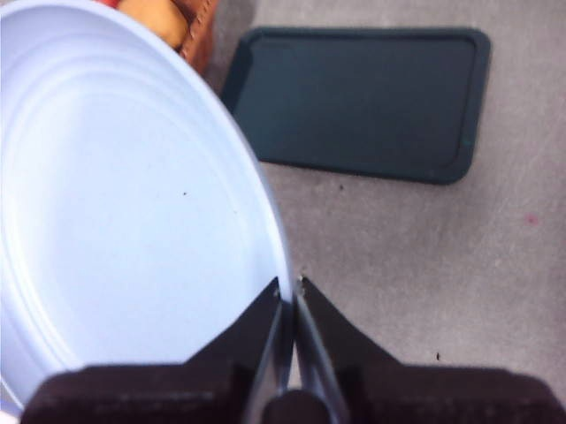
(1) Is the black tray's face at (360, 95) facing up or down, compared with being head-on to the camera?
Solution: up
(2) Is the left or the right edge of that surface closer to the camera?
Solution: the right edge
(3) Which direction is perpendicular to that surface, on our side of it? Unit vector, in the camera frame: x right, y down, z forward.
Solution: (-0.30, -0.32, -0.90)
